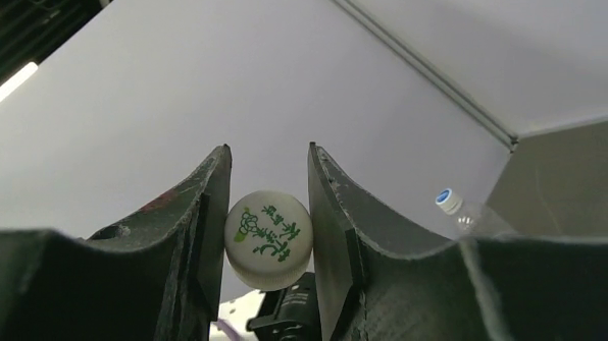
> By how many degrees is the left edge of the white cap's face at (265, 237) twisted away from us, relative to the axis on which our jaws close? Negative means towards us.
0
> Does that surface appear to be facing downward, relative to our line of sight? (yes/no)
No
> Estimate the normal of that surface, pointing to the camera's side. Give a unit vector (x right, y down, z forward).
(0.05, -0.51, -0.86)
